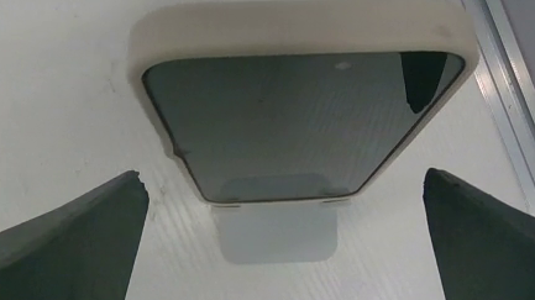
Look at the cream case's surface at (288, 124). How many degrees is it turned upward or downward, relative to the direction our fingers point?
20° down
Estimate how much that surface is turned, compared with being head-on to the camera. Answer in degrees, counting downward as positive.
70
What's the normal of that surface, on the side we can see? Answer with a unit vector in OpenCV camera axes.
[0.07, 0.95, -0.30]
